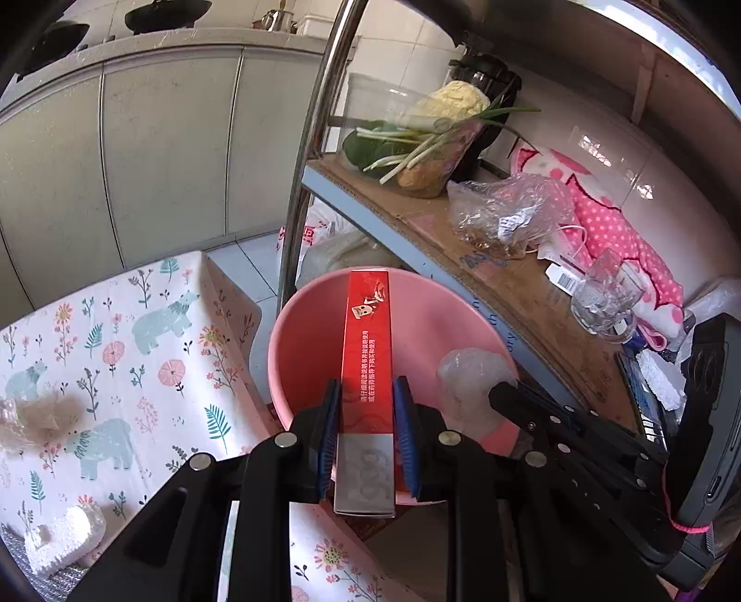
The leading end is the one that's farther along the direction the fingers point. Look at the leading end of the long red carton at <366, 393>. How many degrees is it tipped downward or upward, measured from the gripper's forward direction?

30° up

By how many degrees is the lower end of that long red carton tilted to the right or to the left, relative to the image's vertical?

1° left

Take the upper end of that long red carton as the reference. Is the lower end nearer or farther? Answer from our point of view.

nearer

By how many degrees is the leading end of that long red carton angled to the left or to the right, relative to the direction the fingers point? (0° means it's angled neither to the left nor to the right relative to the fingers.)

1° right

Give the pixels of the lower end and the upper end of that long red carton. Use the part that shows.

<364, 517> and <368, 269>

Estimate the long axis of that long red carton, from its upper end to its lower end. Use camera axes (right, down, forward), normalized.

[-0.01, 0.68, -0.73]

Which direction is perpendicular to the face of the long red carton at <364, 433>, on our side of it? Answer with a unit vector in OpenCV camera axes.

[-0.02, -0.74, -0.67]

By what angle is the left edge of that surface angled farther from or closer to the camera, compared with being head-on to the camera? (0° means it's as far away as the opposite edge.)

2° farther

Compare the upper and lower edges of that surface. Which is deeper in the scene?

upper

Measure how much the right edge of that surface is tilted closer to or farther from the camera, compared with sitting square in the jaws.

2° closer

